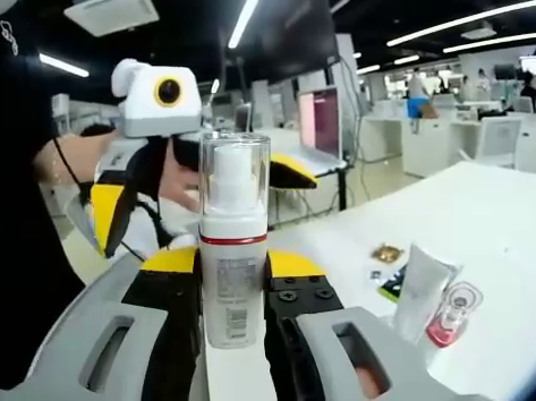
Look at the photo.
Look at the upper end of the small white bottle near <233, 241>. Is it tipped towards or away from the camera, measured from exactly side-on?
Towards

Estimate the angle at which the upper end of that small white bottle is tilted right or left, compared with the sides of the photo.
1° left

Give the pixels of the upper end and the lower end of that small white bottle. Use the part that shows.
<232, 133> and <235, 348>

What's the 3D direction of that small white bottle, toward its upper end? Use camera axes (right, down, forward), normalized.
(0.01, -0.97, -0.23)

